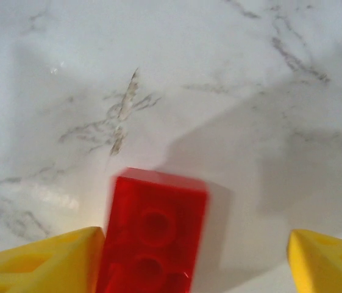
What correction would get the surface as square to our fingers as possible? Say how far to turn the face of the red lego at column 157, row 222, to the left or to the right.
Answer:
turn it 5 deg to the left
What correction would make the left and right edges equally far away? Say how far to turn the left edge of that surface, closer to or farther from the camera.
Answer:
turn it 5 deg closer to the camera
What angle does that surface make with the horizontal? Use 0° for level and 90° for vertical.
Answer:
4 deg
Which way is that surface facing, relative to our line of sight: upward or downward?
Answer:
downward
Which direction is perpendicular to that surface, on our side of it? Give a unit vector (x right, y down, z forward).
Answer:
[-0.03, 0.14, -0.99]
